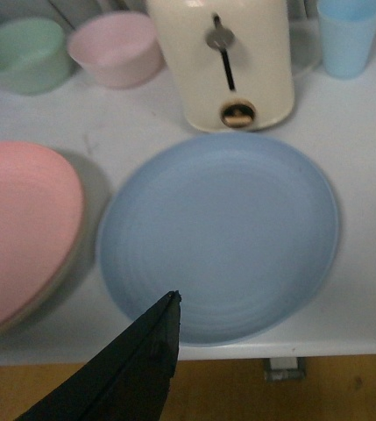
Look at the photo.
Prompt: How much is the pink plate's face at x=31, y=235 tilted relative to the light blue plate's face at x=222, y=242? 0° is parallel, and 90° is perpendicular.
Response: 2°

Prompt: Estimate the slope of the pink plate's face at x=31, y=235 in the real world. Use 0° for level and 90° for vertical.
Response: 2°

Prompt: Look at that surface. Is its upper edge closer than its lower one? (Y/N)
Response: N

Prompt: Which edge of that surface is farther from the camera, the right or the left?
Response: left

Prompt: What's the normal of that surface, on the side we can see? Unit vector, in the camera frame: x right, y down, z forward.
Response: (-0.30, -0.53, -0.80)

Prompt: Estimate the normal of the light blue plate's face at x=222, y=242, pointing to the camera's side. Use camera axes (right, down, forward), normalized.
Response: (-0.27, -0.52, -0.81)

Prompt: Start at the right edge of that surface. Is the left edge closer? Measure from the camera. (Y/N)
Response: N

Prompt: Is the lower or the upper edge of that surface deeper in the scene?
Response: upper

